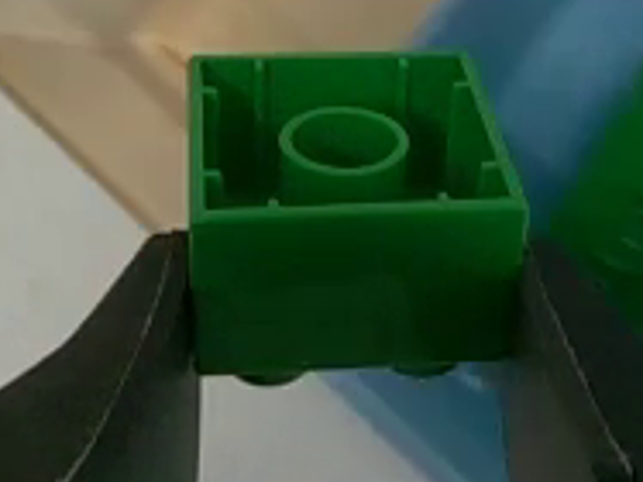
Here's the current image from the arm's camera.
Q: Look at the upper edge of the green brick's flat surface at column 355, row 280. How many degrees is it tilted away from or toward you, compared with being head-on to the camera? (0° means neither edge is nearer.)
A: Toward me by 32 degrees
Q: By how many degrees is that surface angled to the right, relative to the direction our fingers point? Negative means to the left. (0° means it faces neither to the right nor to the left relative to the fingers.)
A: 6
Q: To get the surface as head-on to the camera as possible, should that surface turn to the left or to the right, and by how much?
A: Turn it to the left by 6 degrees
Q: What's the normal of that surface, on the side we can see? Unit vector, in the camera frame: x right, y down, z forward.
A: [0.06, 0.50, -0.87]
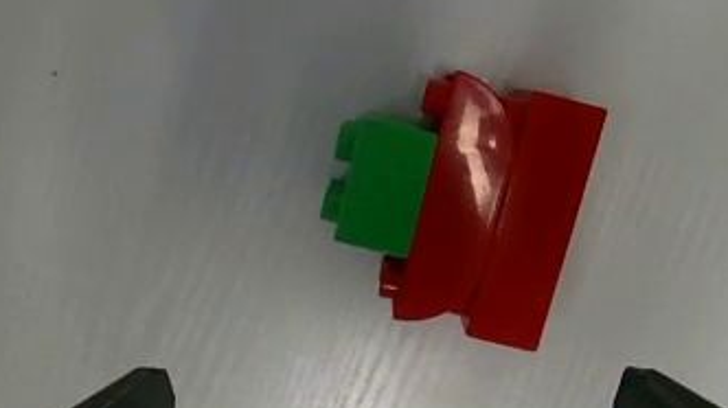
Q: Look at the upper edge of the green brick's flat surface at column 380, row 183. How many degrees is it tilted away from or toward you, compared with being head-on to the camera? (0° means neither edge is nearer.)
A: Toward me by 5 degrees
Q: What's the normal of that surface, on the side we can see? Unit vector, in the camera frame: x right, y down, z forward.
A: [-0.05, 0.11, -0.99]
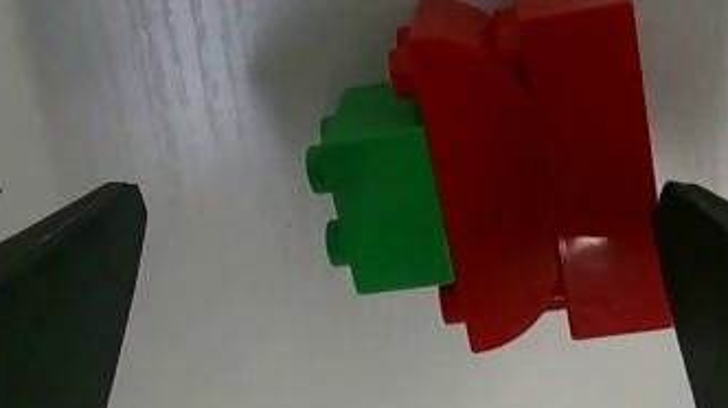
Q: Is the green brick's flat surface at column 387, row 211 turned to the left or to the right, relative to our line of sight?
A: To the left
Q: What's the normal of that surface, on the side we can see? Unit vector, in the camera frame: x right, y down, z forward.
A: [-0.15, 0.43, -0.89]
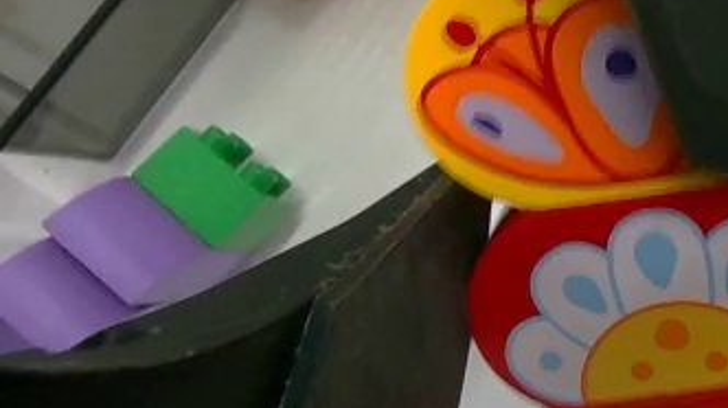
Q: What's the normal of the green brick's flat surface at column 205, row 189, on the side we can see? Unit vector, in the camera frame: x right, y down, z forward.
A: [-0.15, -0.10, -0.98]
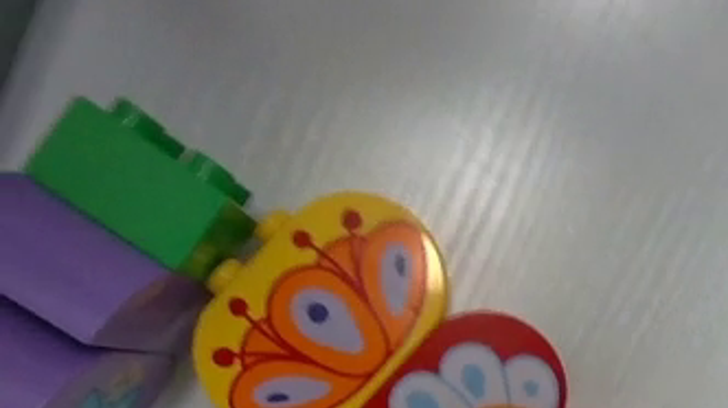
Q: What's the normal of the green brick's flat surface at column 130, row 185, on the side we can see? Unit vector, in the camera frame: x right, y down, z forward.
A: [-0.04, -0.21, -0.98]
